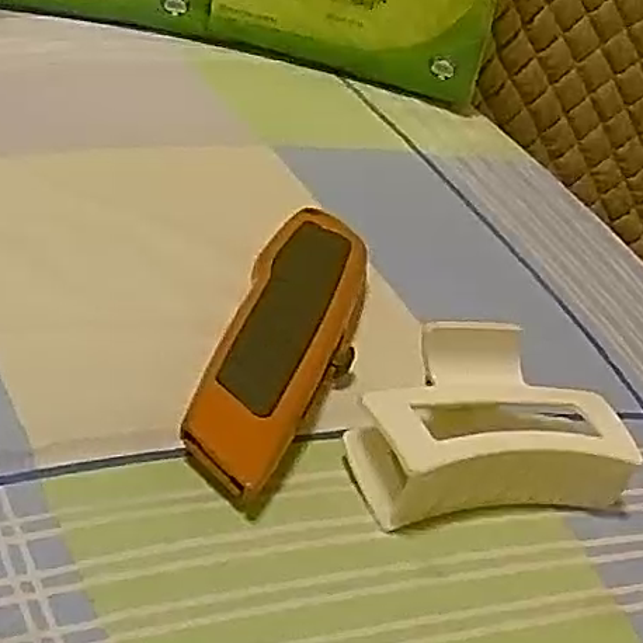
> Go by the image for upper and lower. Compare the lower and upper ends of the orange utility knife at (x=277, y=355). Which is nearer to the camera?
lower
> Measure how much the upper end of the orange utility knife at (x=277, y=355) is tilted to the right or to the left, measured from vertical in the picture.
right by 24°
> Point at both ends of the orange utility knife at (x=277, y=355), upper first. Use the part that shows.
(x=336, y=217) and (x=215, y=495)
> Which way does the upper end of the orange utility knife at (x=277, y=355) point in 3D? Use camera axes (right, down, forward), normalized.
(0.23, -0.55, 0.81)
